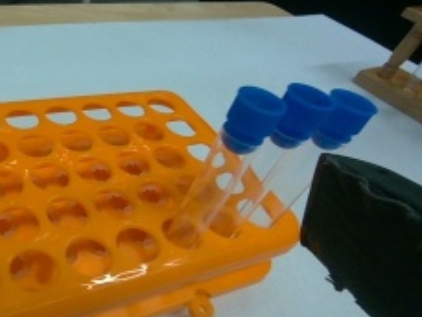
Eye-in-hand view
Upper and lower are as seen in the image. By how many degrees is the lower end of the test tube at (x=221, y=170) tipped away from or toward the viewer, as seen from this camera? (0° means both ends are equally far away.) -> 40° away.
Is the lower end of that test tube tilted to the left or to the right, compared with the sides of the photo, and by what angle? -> 31° left.
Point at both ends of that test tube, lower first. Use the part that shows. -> (x=177, y=244) and (x=268, y=92)
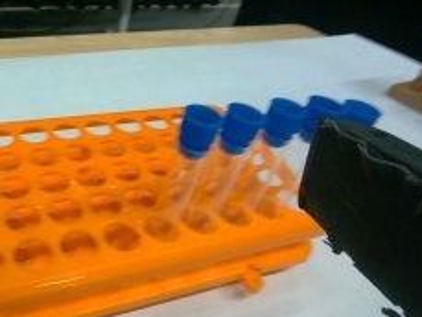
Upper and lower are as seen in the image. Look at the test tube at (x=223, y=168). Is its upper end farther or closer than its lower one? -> Closer.
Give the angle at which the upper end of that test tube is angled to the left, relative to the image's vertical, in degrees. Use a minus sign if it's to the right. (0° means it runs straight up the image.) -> -22
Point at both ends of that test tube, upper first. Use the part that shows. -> (x=249, y=105) and (x=198, y=230)
